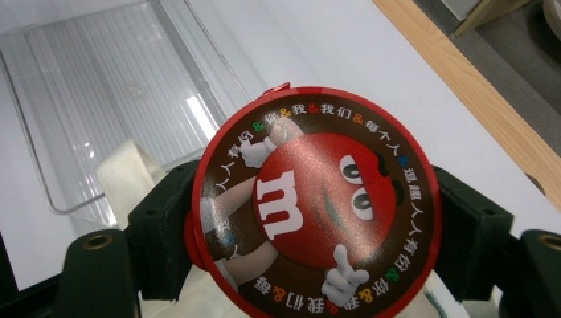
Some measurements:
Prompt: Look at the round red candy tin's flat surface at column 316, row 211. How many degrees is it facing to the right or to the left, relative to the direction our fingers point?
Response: 1 degree to the right.

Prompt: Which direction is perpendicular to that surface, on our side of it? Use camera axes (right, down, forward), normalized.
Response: [0.03, -0.21, -0.98]

